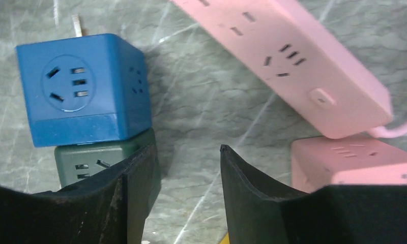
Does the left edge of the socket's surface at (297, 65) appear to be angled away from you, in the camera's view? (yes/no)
yes
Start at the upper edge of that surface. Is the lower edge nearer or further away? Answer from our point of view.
further away
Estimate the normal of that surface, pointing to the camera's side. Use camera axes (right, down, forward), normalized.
x=-0.43, y=0.68, z=-0.60
